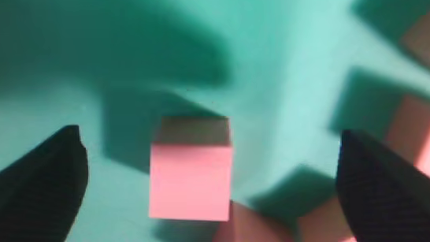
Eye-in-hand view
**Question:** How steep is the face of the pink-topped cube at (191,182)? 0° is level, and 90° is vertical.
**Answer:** 2°

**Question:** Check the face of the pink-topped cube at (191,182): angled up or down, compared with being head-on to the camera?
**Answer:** down

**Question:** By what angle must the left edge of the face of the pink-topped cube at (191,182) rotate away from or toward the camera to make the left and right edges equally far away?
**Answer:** turn it 4° toward the camera

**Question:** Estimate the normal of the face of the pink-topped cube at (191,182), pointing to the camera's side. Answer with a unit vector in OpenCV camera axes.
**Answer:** x=0.00, y=0.35, z=-0.94

